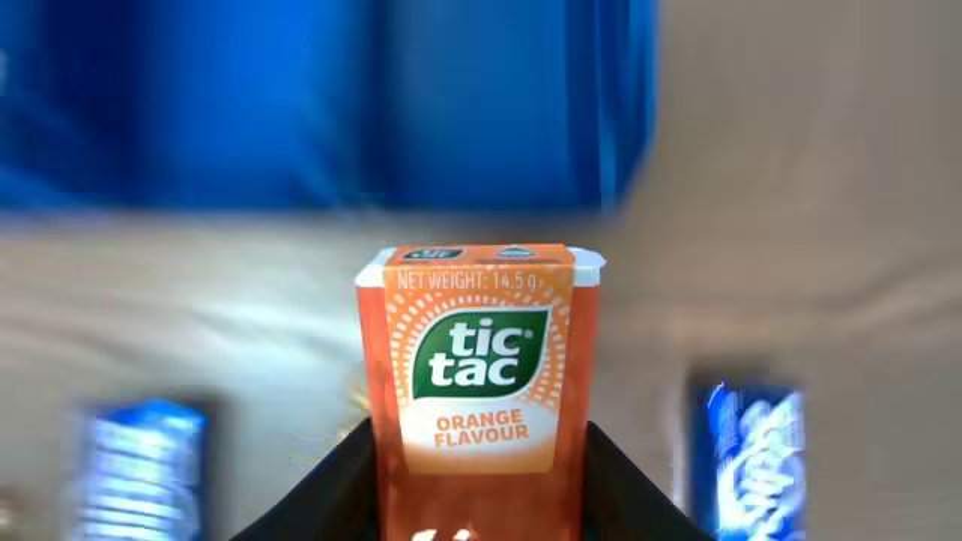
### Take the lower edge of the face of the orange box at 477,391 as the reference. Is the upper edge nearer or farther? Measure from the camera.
nearer

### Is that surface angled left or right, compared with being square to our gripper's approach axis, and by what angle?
5 degrees right

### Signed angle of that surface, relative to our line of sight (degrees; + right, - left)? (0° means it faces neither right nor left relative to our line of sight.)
1

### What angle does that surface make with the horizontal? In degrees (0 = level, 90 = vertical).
15 degrees

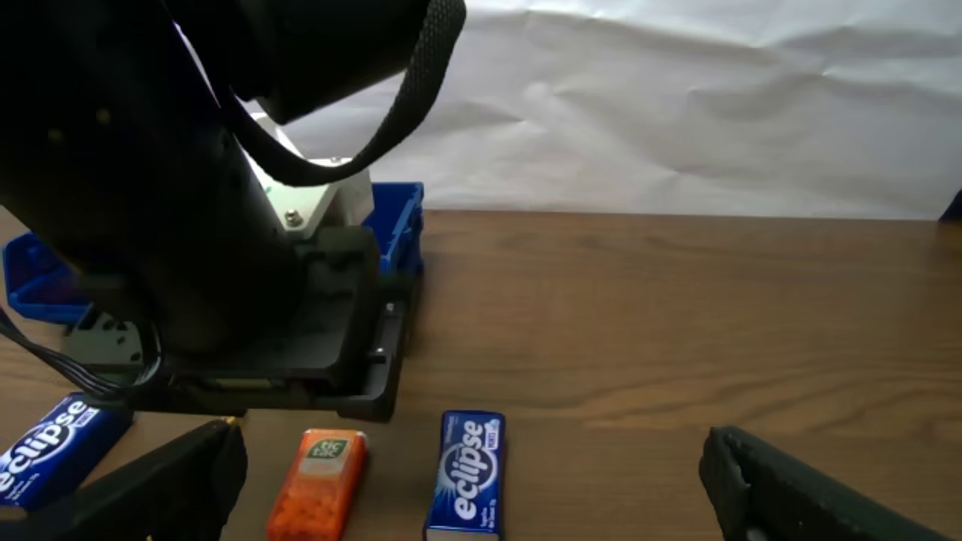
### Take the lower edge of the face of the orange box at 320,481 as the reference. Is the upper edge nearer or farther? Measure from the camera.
farther

